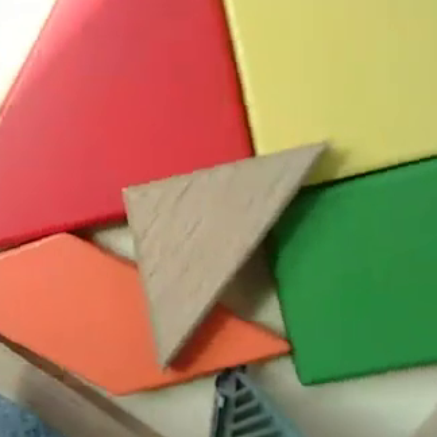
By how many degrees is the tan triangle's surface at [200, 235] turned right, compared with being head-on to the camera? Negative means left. 0
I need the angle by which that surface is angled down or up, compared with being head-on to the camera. 3 deg down
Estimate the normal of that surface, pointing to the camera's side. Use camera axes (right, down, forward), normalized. (0.02, 0.02, -1.00)
